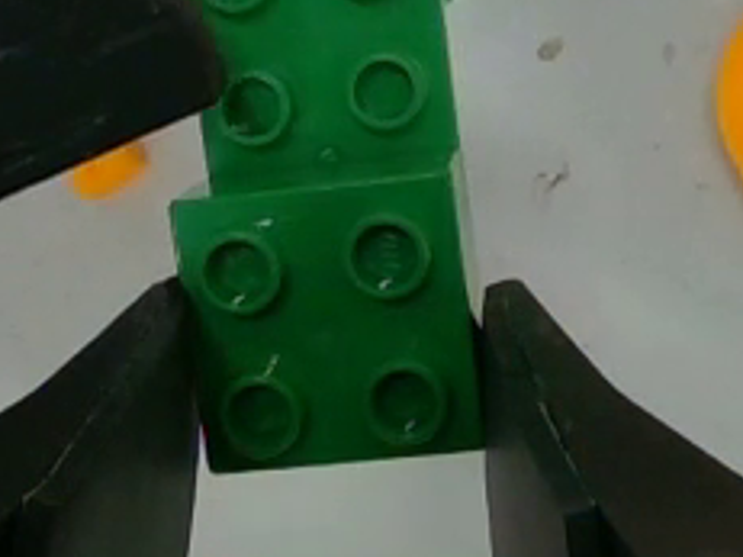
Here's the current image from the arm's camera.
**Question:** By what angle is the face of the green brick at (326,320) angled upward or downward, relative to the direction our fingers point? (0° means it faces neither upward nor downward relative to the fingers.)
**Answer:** up by 44°

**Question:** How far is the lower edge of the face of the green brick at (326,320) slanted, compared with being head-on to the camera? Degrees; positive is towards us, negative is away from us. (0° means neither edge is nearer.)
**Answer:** -14

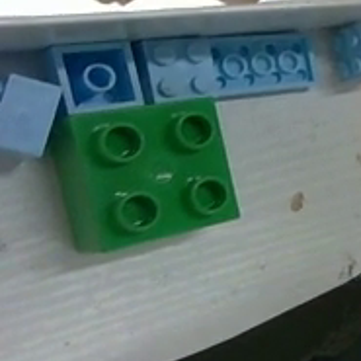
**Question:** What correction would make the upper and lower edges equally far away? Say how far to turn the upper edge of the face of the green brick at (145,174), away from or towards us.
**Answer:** turn it towards us by 4°

